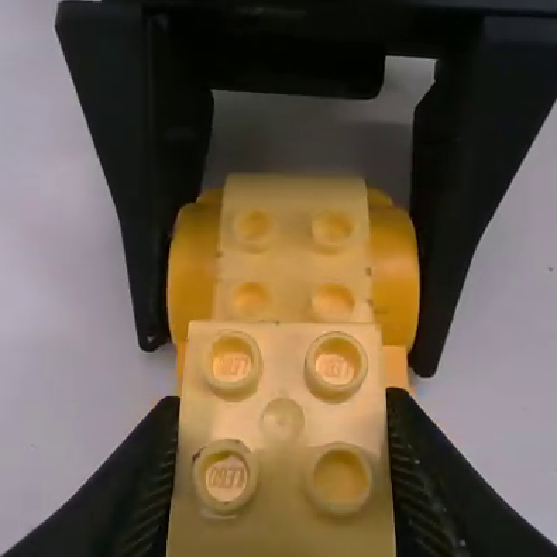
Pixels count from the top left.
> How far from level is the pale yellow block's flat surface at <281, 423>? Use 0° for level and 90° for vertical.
2°
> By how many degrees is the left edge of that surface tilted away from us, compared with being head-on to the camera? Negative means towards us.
1
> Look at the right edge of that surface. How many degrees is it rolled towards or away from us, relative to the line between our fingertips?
1° towards us
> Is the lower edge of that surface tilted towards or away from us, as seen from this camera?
towards us
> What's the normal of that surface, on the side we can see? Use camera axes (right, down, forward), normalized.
(-0.03, -0.39, -0.92)
